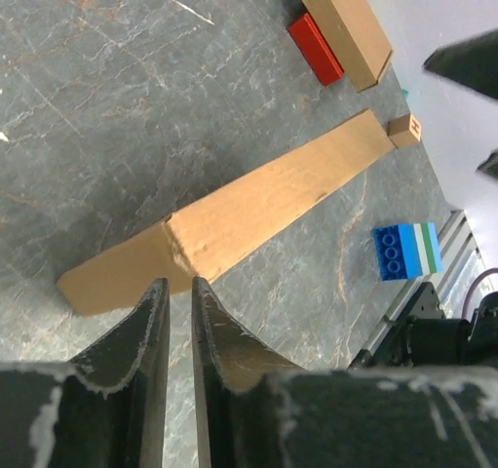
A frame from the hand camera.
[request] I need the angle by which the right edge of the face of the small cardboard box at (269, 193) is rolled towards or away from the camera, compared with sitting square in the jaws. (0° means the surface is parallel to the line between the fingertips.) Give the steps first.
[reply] Normal (right, down, forward): (0.64, -0.32, -0.70)
Line between the fingertips: (0.99, -0.01, 0.15)
Result: away from the camera by 32°
